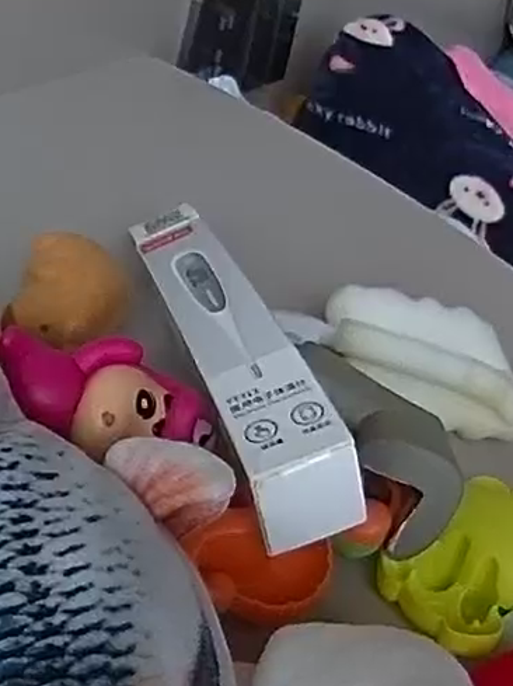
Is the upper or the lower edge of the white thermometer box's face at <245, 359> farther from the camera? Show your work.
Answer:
Normal (right, down, forward): [-0.23, -0.80, -0.55]
Result: Upper
